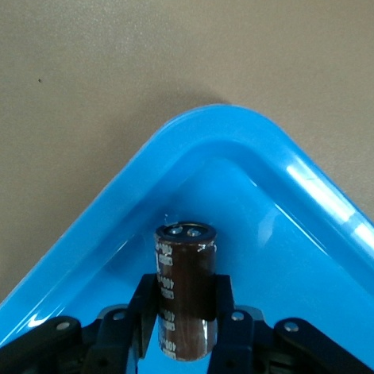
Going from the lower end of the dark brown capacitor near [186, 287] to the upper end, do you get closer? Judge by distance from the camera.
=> yes
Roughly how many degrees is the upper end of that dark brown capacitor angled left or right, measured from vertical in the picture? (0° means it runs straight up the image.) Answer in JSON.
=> {"direction": "left", "degrees": 4}
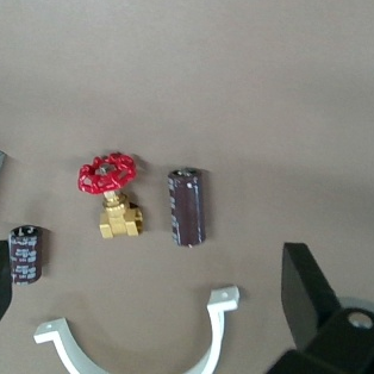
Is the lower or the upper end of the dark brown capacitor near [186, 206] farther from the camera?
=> lower
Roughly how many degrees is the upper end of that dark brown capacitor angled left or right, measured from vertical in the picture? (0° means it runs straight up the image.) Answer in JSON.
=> {"direction": "left", "degrees": 5}
